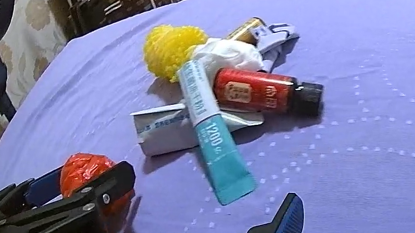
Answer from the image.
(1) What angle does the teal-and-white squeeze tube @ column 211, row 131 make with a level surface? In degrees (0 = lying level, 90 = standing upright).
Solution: 29 degrees.
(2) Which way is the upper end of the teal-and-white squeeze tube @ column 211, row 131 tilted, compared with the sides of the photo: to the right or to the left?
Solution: To the left.
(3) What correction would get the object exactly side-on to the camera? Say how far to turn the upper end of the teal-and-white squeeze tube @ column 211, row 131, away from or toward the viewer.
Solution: Turn it 23 degrees toward the viewer.
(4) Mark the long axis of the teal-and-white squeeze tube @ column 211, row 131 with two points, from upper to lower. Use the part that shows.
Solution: column 188, row 61 and column 239, row 198
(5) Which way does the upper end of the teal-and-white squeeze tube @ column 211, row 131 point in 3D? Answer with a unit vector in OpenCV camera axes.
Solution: x=-0.33, y=-0.85, z=0.41
